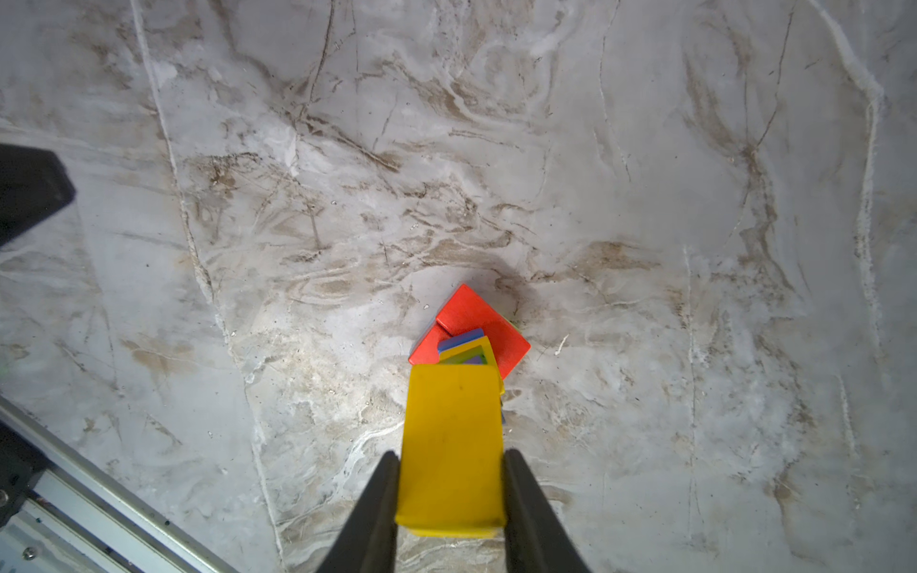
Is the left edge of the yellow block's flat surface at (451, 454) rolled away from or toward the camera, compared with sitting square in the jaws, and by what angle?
1 deg away from the camera
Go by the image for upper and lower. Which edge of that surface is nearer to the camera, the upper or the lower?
the lower edge
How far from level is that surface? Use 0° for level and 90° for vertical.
44 deg
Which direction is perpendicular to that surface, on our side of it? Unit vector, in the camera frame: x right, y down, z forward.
[0.01, -0.62, -0.78]
